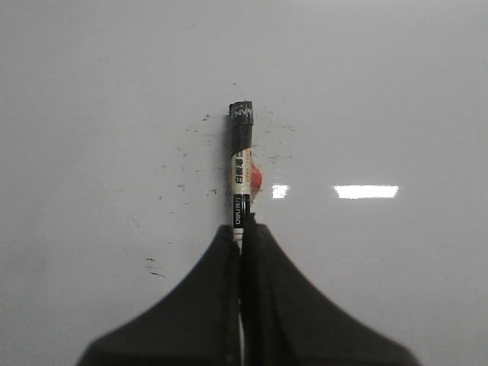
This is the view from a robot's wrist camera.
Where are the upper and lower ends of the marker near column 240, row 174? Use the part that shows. column 241, row 101 and column 240, row 247
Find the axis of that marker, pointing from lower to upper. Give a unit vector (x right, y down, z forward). [0.00, -0.99, 0.15]
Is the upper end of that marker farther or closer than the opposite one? Farther
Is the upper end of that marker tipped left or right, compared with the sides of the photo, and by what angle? 0 degrees
